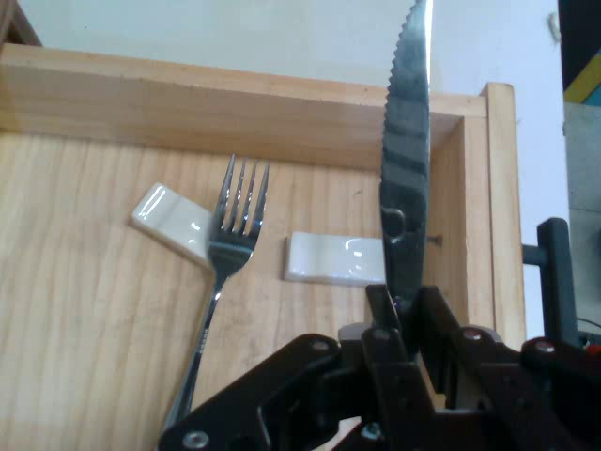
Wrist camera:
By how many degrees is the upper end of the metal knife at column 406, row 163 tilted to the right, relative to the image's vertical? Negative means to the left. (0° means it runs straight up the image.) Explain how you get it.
Ends: upper column 409, row 0; lower column 404, row 314
Result: 1
